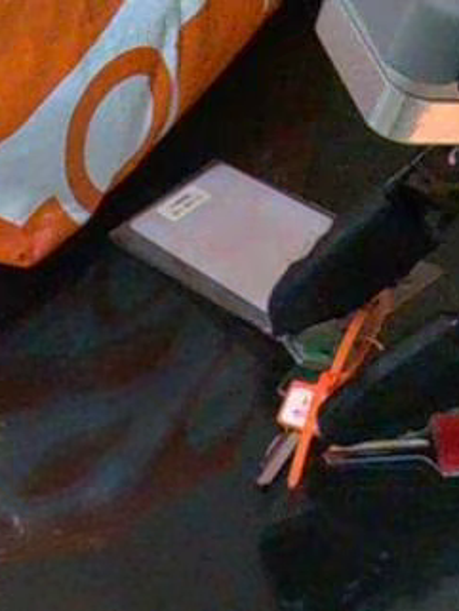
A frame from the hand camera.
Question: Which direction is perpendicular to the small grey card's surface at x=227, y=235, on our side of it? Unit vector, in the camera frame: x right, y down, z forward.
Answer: [-0.03, -0.70, -0.72]

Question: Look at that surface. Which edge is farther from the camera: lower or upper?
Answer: Upper.

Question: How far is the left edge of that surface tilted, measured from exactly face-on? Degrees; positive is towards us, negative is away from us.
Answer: -3

